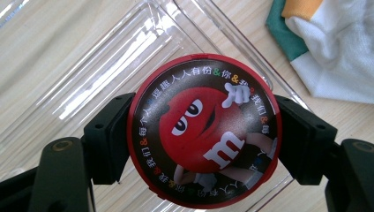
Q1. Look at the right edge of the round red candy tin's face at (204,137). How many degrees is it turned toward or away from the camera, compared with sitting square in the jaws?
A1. 2° toward the camera.

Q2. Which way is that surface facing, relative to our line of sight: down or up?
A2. Down.

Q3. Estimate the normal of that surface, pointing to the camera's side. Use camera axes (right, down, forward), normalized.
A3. (-0.03, 0.09, -1.00)

